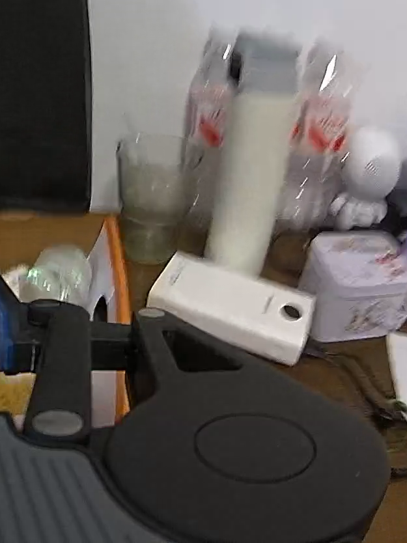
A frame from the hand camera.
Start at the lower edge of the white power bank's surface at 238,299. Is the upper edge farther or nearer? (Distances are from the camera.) farther
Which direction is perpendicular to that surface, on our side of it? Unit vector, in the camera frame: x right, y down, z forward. (0.15, -0.75, -0.64)
